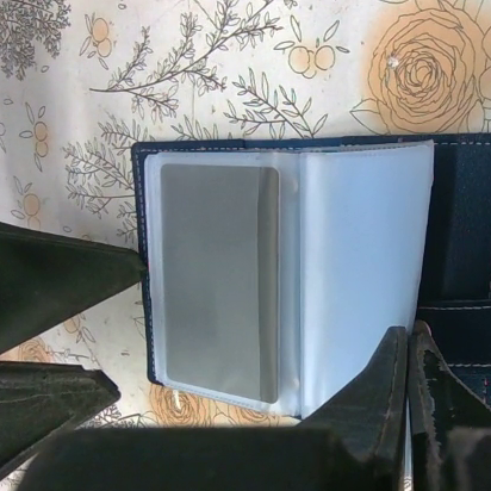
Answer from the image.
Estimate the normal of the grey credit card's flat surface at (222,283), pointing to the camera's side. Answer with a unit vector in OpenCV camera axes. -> x=-0.70, y=0.12, z=-0.71
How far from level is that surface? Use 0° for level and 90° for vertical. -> 4°
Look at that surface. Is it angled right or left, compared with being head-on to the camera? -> left
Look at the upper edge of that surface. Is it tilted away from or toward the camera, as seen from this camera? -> toward
